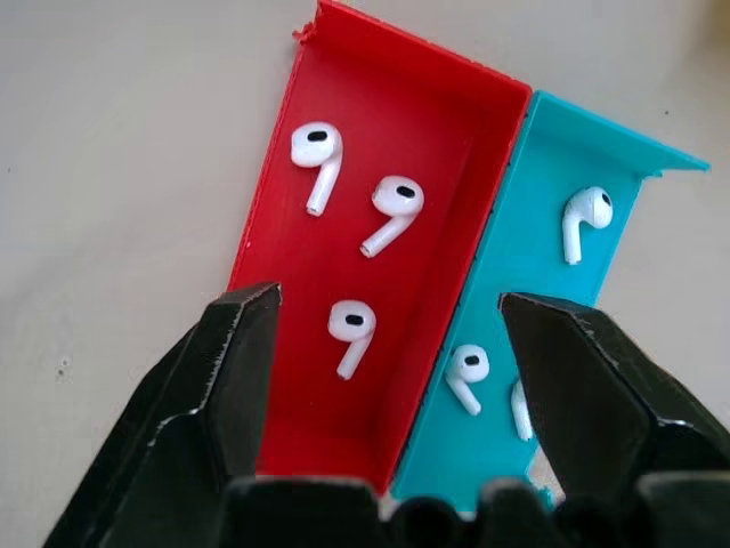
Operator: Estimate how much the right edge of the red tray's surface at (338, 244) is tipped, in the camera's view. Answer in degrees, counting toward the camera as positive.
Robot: -6
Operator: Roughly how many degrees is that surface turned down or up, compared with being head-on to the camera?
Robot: 6° down
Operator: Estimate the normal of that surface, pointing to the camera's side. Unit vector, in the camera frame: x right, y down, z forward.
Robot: x=0.16, y=0.17, z=-0.97
